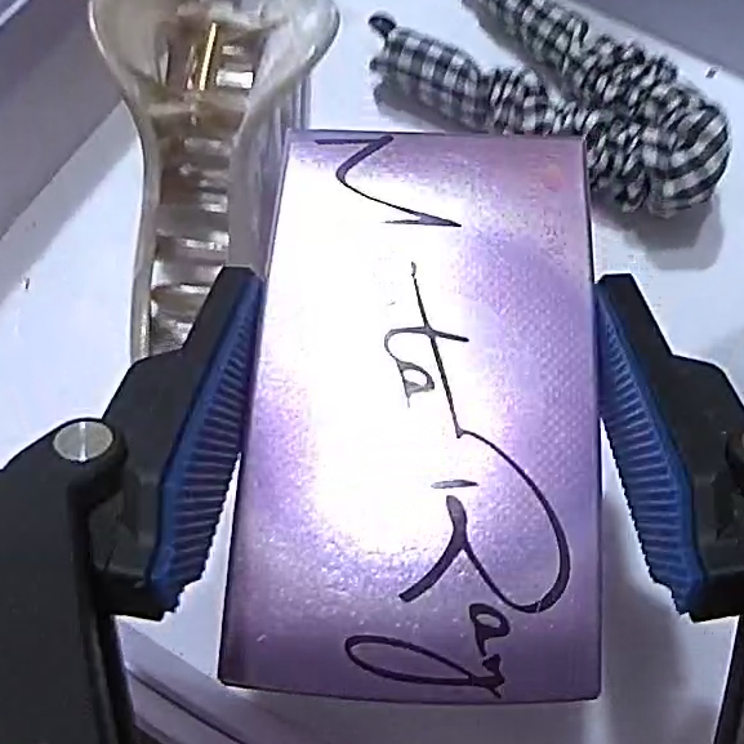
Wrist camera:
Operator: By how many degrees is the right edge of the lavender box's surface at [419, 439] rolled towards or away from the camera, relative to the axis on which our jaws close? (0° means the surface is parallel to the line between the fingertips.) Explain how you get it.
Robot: Normal (right, down, forward): x=-0.02, y=-0.26, z=-0.97
Line between the fingertips: x=1.00, y=0.01, z=-0.04
Result: Away by 1 deg.
